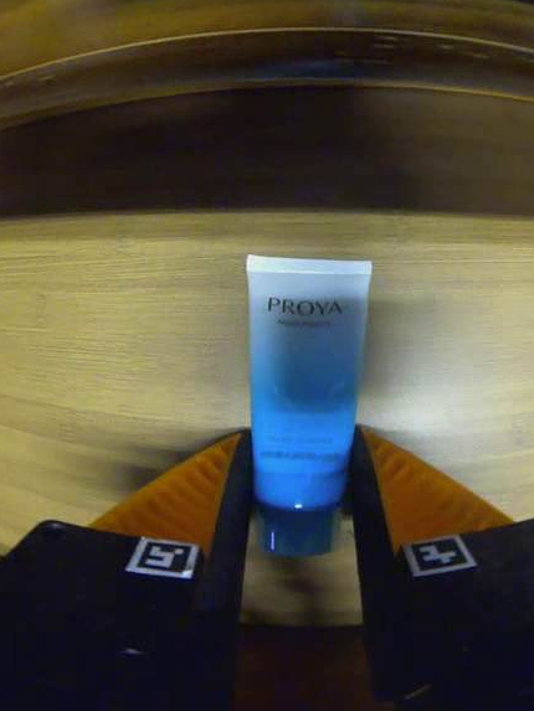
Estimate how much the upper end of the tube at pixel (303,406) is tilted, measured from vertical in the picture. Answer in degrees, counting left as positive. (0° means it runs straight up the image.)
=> -2
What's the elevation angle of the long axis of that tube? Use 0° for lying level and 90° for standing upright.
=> 11°
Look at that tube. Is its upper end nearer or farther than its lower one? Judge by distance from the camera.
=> Nearer
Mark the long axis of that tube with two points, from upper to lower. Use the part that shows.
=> (307,255) and (298,555)
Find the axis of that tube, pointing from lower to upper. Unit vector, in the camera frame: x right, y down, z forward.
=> (0.01, -0.97, -0.22)
